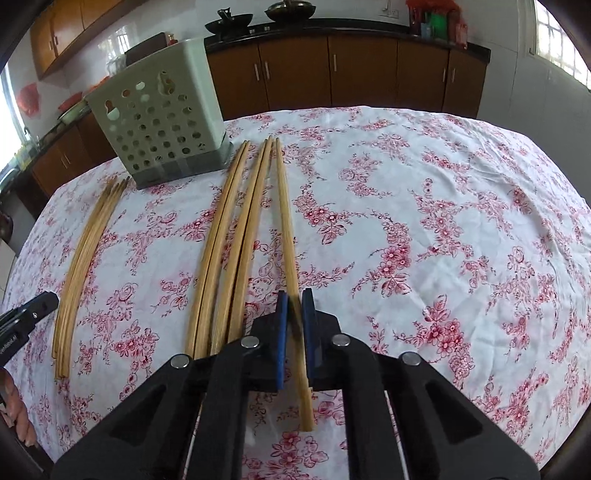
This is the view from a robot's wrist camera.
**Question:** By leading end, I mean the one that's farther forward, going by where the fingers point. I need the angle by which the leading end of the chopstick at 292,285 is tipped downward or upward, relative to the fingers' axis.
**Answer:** Up by 37 degrees

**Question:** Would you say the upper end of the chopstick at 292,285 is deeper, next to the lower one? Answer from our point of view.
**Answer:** Yes

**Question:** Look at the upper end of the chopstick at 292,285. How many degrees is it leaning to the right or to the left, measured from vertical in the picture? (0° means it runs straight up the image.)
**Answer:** Left by 6 degrees

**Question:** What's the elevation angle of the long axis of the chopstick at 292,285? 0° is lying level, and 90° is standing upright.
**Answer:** 0 degrees

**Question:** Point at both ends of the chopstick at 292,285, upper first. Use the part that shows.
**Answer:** 278,137 and 309,431

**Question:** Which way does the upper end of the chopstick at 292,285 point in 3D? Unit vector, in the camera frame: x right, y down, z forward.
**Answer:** [-0.10, -0.79, 0.61]

